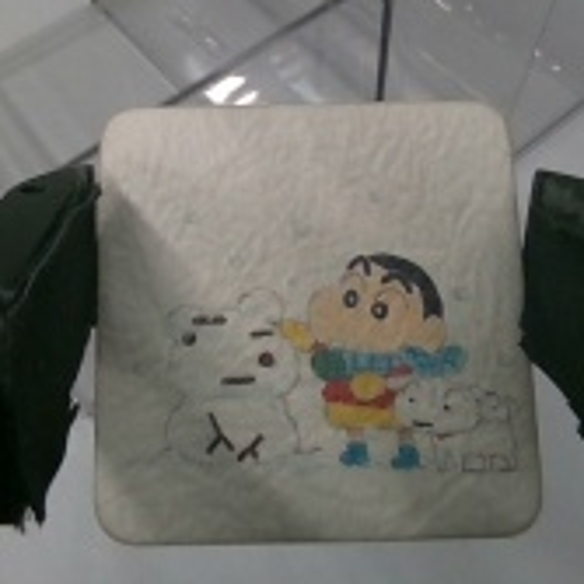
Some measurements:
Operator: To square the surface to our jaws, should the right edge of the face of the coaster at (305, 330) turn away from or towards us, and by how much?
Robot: Turn it away from us by 4 deg
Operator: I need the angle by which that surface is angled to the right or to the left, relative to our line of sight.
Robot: To the right by 2 deg
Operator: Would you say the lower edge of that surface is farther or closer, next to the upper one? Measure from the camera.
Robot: Closer
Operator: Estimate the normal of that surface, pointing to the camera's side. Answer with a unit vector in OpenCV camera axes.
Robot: x=0.01, y=-0.19, z=-0.98
